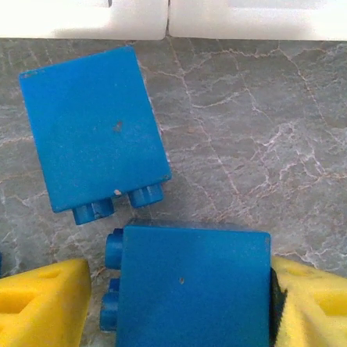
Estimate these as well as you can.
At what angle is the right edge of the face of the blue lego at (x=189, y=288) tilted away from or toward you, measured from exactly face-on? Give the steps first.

Normal (right, down, forward): (0.06, -0.09, -0.99)
Result: away from me by 6°

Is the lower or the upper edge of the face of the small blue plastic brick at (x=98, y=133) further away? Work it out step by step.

Normal (right, down, forward): (0.07, -0.09, -0.99)
Result: the upper edge

